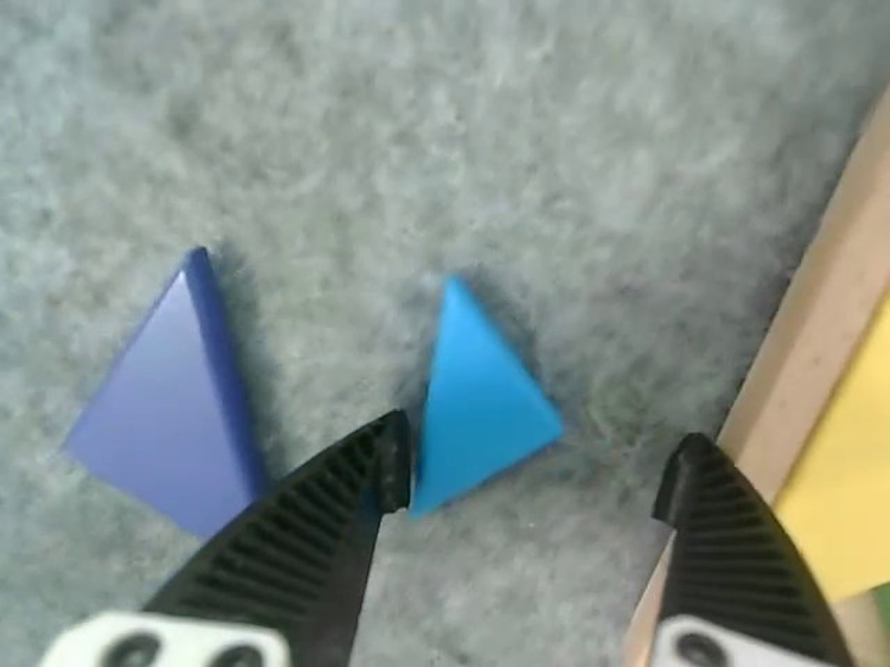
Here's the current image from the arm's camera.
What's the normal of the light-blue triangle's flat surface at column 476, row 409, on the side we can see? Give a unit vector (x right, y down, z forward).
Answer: [-0.05, 0.32, -0.95]
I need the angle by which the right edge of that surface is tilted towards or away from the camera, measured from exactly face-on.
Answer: 0 degrees
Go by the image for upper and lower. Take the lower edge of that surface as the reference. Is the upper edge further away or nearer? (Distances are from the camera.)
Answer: Nearer
